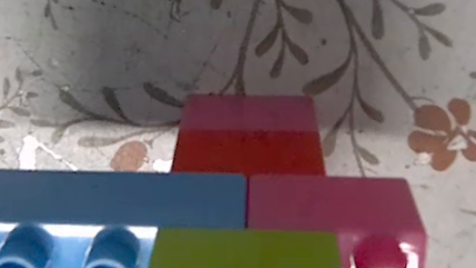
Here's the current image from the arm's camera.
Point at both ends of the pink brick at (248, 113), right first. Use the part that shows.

(317, 113) and (179, 112)

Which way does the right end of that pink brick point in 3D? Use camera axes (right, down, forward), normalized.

[1.00, 0.01, -0.03]

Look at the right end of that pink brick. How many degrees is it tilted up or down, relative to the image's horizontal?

1° down.

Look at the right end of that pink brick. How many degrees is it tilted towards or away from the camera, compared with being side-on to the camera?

1° towards.

